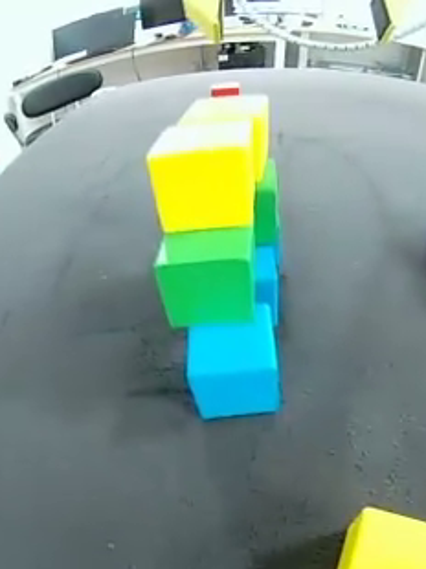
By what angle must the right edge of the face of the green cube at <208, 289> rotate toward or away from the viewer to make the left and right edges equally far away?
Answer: turn it away from the viewer by 4 degrees
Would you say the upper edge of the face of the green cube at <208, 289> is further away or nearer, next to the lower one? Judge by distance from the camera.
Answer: nearer
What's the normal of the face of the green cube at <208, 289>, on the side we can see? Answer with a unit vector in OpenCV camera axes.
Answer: x=-0.04, y=0.63, z=-0.77
